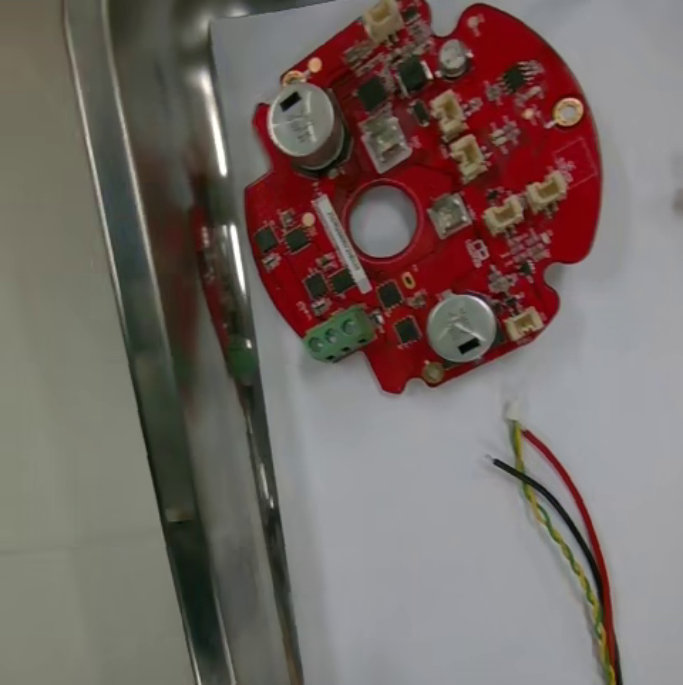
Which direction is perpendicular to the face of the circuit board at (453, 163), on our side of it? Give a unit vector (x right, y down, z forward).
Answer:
(-0.22, 0.06, -0.97)
